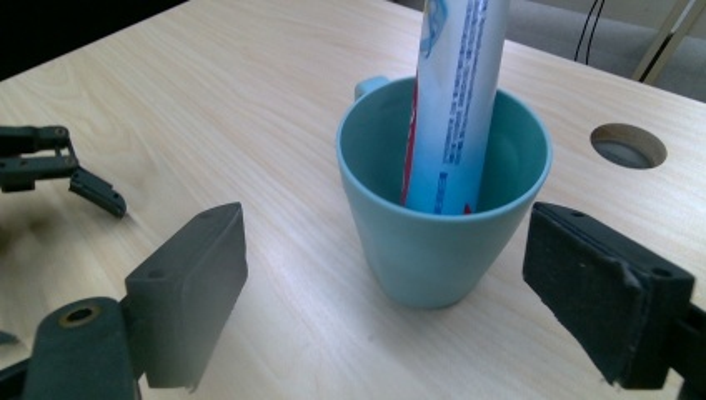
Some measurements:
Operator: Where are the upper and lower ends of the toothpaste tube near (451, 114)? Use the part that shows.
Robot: (462, 0) and (442, 214)
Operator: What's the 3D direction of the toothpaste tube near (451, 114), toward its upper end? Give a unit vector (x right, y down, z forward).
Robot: (-0.01, -0.91, -0.41)
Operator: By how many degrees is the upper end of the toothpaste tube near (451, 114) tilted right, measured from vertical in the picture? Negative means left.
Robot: 5
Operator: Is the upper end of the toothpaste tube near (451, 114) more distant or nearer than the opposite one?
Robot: Nearer
